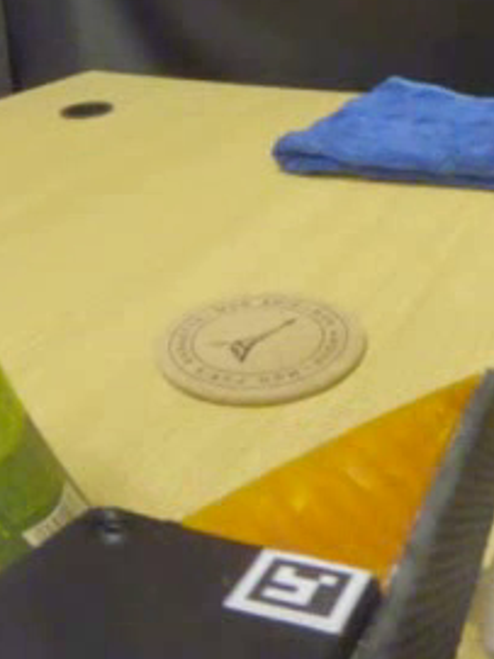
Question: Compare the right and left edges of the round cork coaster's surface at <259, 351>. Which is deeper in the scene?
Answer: Left.

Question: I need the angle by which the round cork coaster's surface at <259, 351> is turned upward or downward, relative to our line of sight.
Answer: Up by 56°.

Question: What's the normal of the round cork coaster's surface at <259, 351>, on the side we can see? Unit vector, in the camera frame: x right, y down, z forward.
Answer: [-0.17, -0.84, -0.52]

